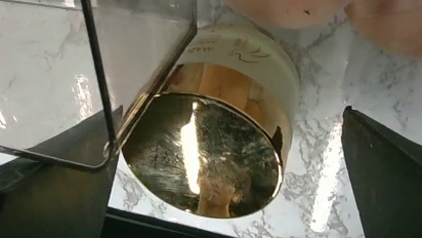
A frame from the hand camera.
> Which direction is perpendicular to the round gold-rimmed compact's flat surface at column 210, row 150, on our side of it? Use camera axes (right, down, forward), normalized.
x=-0.23, y=0.59, z=-0.78
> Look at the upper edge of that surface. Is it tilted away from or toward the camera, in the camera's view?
toward
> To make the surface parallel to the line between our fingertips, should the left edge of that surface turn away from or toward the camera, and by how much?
turn it toward the camera by 11°
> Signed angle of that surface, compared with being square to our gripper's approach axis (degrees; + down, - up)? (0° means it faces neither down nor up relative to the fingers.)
-21
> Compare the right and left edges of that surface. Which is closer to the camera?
right
